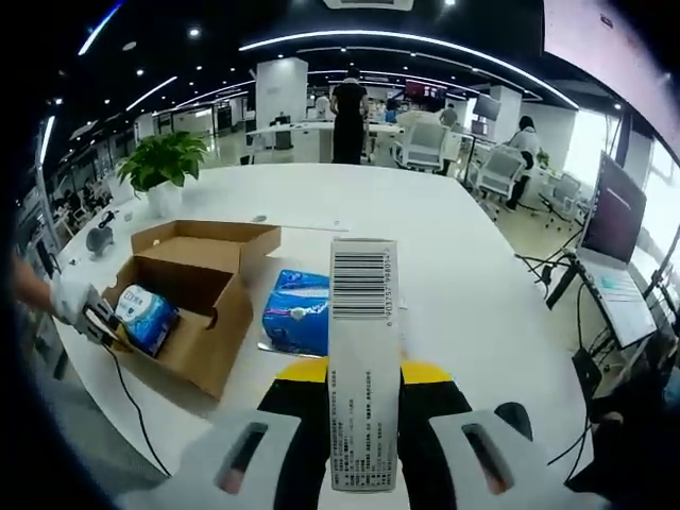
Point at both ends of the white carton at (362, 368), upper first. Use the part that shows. (363, 239) and (360, 491)
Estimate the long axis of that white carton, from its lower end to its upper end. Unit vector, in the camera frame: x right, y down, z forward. (0.03, -0.95, 0.30)
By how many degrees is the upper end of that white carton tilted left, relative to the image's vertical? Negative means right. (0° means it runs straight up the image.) -1
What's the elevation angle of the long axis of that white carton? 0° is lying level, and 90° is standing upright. 35 degrees
